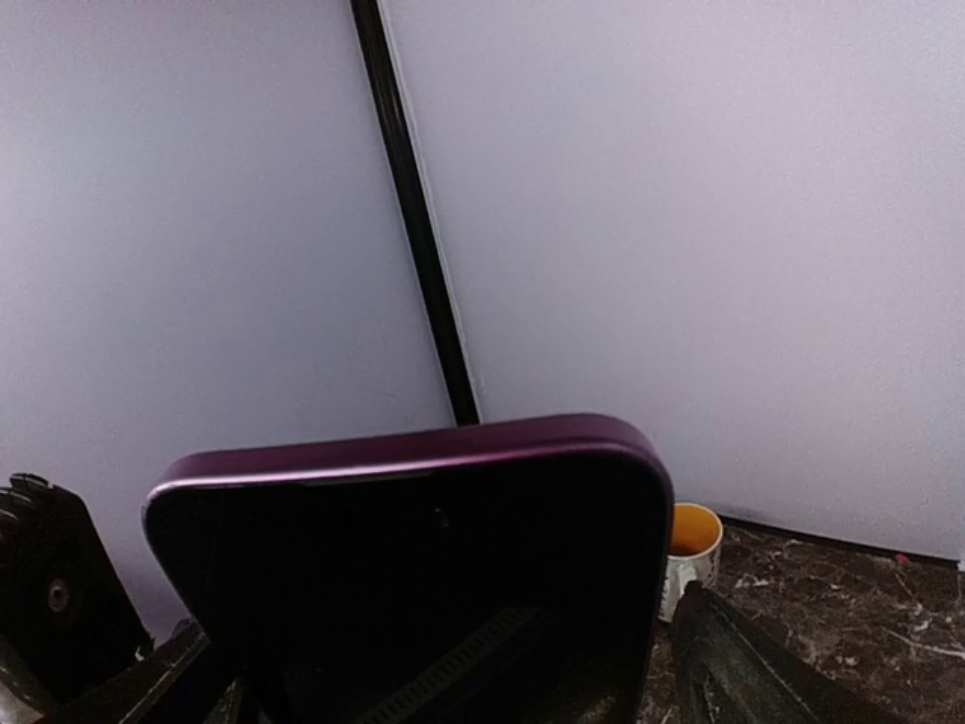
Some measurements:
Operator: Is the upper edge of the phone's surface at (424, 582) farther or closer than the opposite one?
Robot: closer
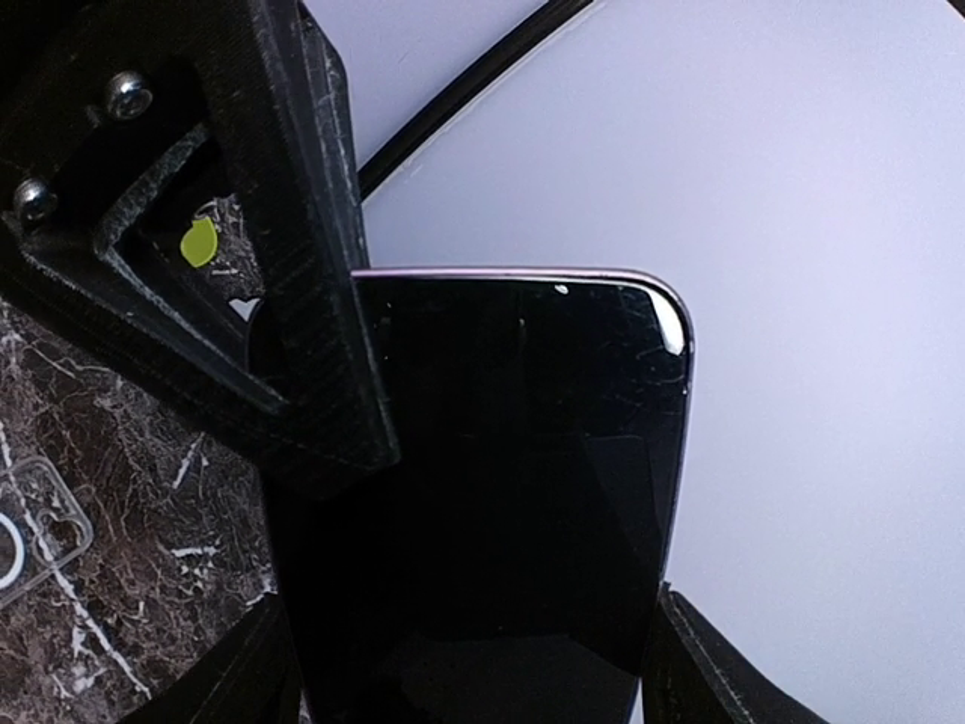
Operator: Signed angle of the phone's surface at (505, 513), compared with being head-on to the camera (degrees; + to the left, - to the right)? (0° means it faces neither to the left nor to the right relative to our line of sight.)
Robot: -5
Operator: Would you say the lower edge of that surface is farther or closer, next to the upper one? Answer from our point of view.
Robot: farther
